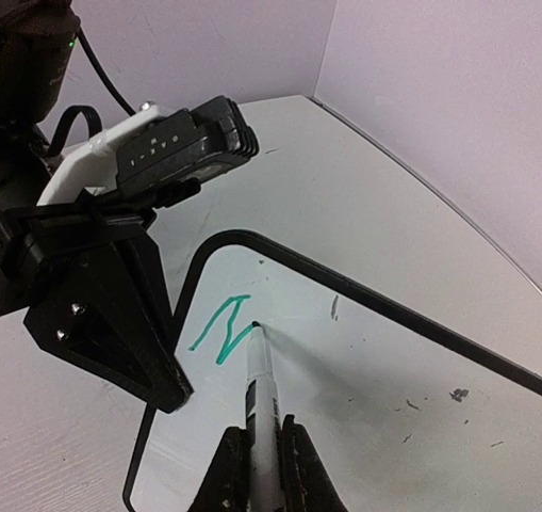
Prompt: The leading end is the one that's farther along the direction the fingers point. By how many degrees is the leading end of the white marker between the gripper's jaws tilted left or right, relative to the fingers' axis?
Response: 2 degrees left.

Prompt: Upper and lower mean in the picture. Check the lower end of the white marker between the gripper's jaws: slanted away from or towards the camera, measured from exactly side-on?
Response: Towards.

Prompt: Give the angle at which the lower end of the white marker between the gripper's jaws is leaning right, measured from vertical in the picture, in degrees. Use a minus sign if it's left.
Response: 3

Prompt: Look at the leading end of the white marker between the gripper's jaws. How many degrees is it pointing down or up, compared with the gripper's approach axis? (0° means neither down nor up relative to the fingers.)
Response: 5 degrees down.

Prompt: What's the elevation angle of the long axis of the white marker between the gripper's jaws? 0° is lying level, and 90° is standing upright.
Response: 27 degrees.

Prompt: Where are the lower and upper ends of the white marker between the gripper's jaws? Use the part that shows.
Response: x=267, y=511 and x=257, y=322

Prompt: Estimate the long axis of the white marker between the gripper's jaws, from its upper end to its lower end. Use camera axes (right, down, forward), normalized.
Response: (0.06, 0.37, -0.93)

